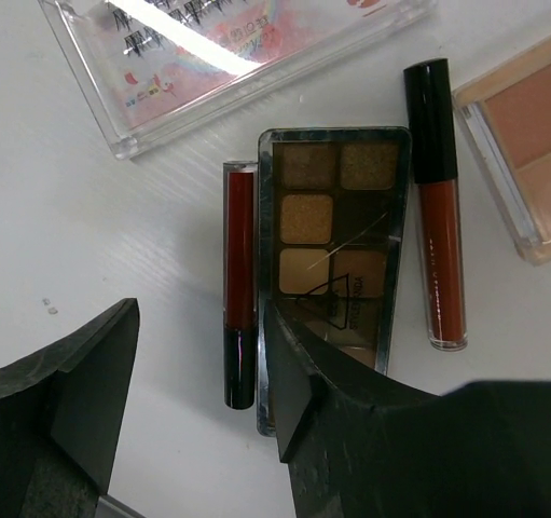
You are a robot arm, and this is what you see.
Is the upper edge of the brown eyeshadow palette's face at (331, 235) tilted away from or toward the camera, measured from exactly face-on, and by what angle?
15 degrees toward.
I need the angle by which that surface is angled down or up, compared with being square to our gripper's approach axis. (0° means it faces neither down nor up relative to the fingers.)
32 degrees up.
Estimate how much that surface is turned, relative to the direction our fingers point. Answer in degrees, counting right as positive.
-12
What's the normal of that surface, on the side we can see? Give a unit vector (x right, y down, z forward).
x=-0.05, y=0.31, z=-0.95
